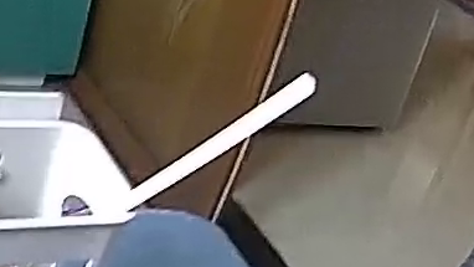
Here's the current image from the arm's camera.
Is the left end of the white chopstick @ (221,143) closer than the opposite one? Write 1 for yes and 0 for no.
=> 0
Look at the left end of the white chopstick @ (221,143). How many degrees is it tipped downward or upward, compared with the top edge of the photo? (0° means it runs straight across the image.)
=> Down by 33 deg
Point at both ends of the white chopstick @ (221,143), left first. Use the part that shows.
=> (125,204) and (314,79)
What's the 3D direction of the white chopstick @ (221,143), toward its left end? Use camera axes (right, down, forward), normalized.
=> (-0.80, 0.50, 0.34)
